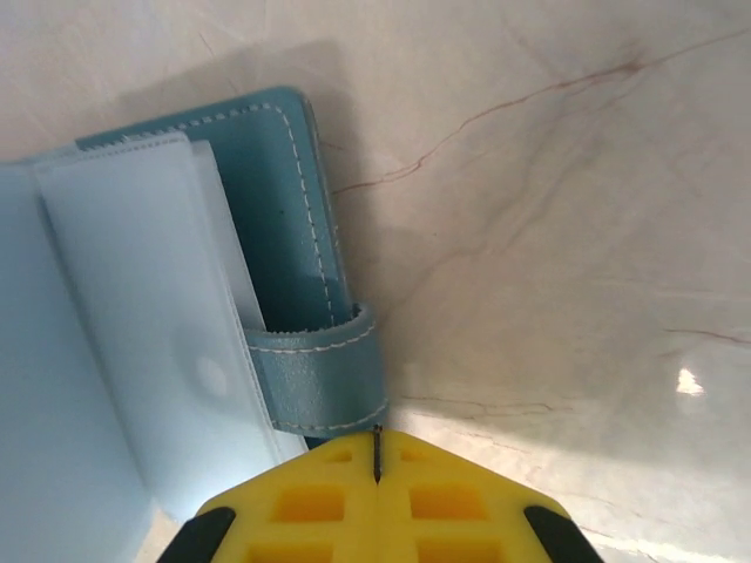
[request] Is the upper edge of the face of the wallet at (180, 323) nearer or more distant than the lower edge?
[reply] nearer
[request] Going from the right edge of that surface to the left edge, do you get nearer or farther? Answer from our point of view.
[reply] farther
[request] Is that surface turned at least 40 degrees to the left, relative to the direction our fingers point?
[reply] no
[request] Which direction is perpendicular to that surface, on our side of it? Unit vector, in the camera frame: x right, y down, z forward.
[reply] [-0.39, 0.33, -0.86]
